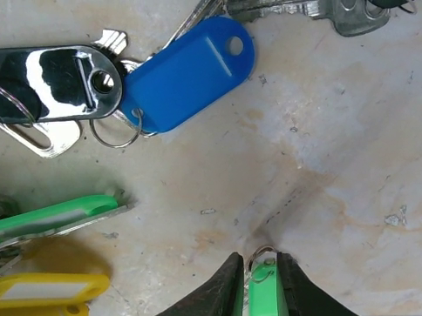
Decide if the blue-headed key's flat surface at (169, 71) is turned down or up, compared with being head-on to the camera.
Down
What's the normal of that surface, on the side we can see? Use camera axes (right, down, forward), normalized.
(0.06, 0.42, -0.91)
